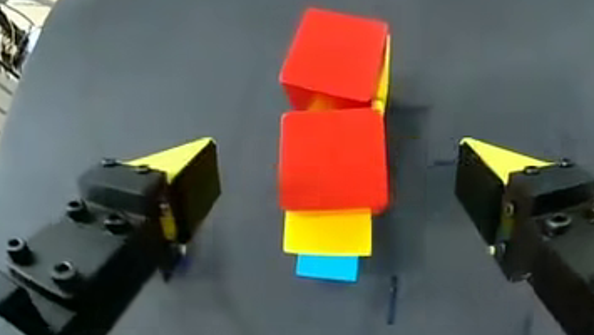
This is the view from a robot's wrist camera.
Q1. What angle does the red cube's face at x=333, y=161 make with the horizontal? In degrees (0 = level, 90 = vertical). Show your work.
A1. Normal (right, down, forward): (-0.21, -0.14, -0.97)
Up: (-0.20, -0.20, -0.96)
Result: 4°

